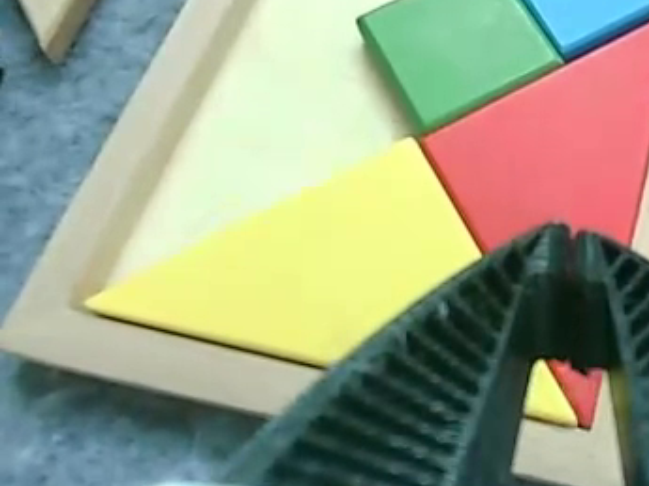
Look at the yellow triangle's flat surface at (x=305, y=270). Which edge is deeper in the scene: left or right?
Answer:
left
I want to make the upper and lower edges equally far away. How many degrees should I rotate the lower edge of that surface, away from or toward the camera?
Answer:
turn it away from the camera by 19 degrees
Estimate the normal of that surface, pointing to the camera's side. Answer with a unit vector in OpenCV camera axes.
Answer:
x=-0.23, y=-0.34, z=-0.91
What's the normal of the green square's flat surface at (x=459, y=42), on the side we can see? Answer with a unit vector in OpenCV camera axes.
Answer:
x=-0.23, y=-0.36, z=-0.91
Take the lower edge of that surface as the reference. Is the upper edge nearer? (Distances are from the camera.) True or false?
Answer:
false
